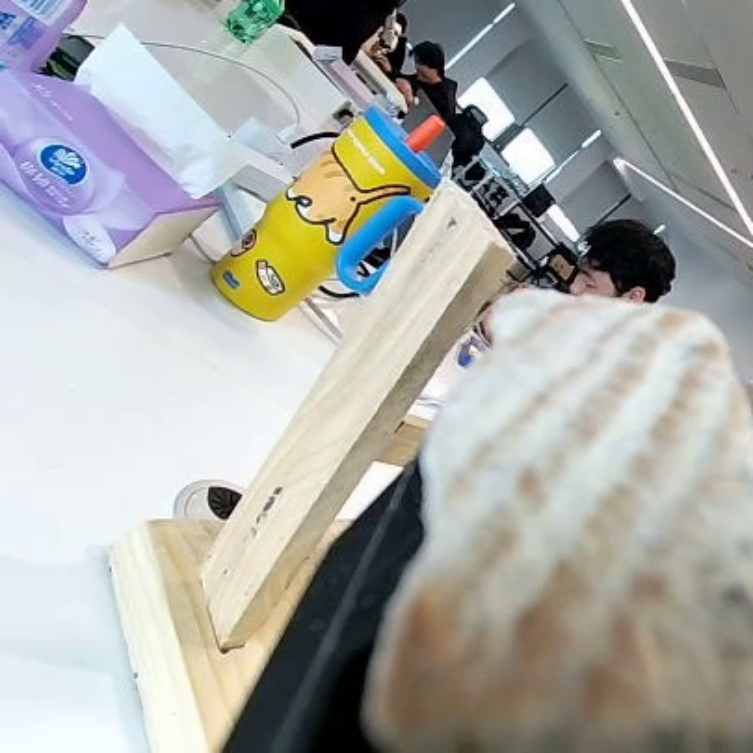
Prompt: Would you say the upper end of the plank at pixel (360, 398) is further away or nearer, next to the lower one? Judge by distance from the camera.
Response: nearer

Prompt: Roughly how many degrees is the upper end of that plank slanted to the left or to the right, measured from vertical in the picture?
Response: 33 degrees to the right

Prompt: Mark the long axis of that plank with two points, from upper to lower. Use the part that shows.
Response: (483, 206) and (205, 641)

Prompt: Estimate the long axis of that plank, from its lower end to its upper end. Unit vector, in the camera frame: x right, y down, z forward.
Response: [0.46, -0.77, -0.44]

